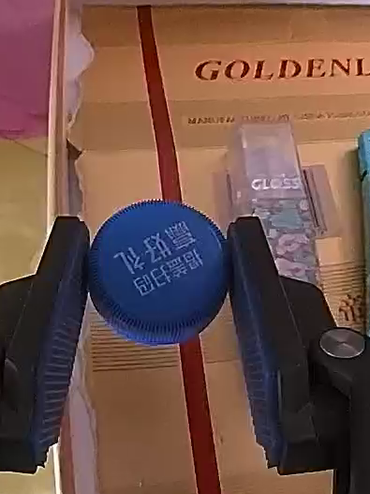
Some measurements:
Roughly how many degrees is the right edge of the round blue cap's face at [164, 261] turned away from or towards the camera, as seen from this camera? 0°
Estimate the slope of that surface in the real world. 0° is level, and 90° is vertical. 4°
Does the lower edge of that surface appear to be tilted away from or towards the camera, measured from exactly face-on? towards
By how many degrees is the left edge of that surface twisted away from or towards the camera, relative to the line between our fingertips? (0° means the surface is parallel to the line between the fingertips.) 1° away
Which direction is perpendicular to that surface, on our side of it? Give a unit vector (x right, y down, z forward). (0.03, -0.43, -0.90)
